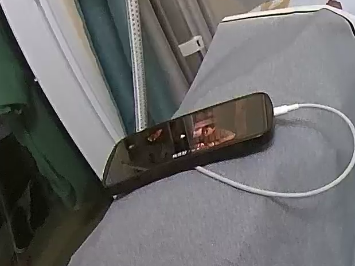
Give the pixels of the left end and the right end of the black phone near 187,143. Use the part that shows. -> 101,175 and 276,117
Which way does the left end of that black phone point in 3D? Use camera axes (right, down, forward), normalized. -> [-0.92, 0.26, 0.29]
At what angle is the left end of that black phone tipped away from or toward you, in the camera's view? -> away from me by 17 deg
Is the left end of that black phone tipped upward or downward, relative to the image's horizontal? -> downward
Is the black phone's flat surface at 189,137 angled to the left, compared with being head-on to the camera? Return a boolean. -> true
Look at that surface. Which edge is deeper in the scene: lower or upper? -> the upper edge
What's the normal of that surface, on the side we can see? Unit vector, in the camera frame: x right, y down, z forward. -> [-0.38, -0.79, -0.49]
